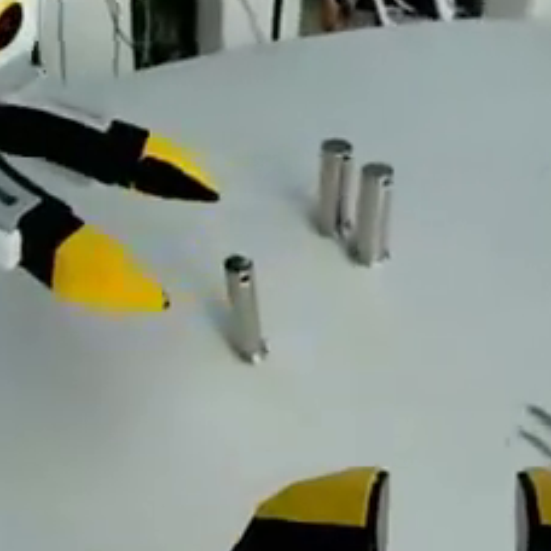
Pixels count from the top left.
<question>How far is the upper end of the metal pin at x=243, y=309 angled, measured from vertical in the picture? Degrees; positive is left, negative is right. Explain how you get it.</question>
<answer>Ends: upper x=238, y=256; lower x=250, y=362
Result: 7</answer>
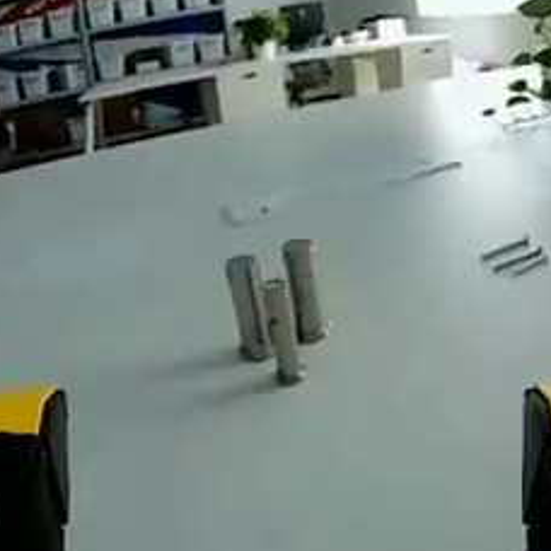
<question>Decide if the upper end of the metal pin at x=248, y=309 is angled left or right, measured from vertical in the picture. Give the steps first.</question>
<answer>Ends: upper x=241, y=256; lower x=256, y=362
Result: Left</answer>
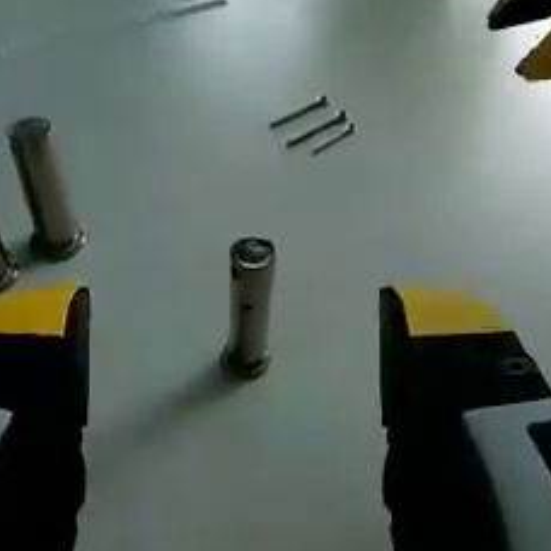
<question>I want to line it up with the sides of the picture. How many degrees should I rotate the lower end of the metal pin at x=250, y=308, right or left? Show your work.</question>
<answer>Ends: lower x=246, y=378; upper x=253, y=237
Result: Turn it 3 degrees right</answer>
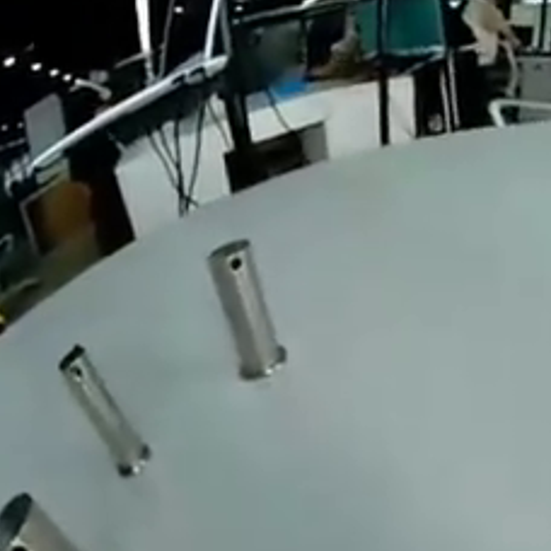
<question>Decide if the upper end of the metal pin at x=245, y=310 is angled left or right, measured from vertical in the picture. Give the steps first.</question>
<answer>Ends: upper x=226, y=244; lower x=267, y=375
Result: Left</answer>
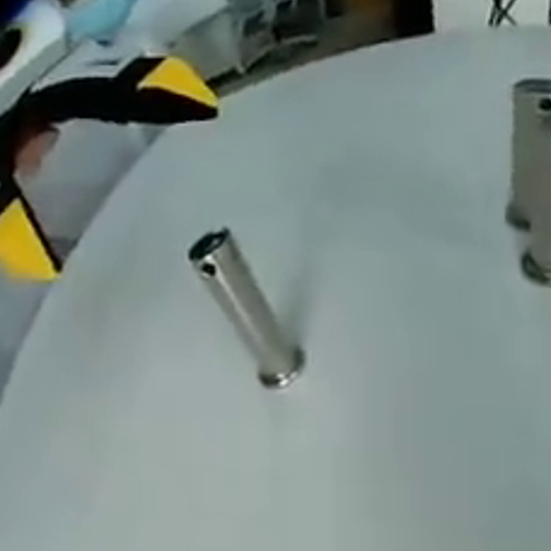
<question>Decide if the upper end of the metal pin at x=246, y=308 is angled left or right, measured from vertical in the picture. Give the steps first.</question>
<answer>Ends: upper x=203, y=237; lower x=292, y=380
Result: Left</answer>
